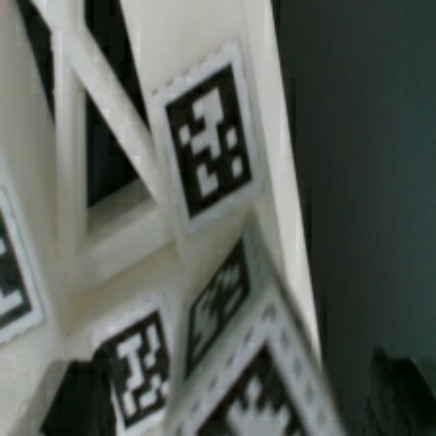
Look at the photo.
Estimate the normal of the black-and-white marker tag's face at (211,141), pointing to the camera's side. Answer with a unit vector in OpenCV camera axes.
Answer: x=0.05, y=0.35, z=-0.94
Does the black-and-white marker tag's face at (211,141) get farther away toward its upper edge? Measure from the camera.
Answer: Nope
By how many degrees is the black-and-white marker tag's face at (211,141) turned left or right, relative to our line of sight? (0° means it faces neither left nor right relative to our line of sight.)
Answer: Right by 1 deg
